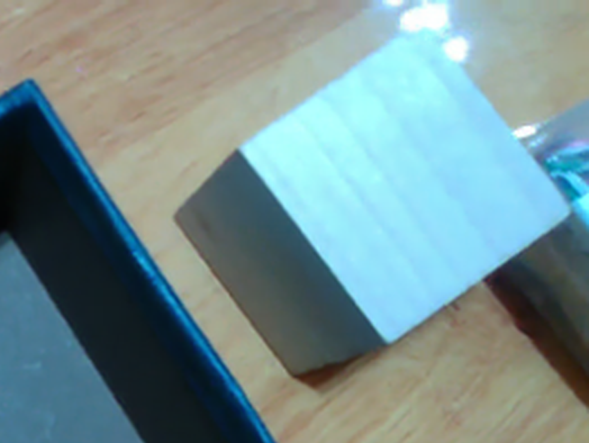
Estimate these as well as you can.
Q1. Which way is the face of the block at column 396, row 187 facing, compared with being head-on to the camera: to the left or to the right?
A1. to the right

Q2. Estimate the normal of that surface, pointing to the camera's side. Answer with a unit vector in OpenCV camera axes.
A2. [0.35, -0.26, -0.90]

